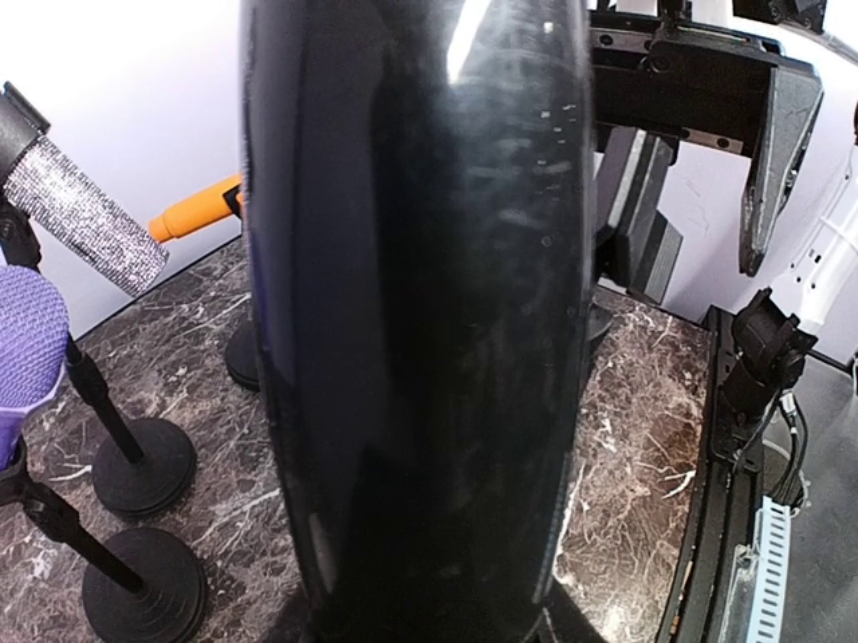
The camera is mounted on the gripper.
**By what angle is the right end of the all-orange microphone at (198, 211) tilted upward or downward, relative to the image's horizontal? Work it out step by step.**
Ends: right (245, 188); left (151, 235)
Result: 27° up

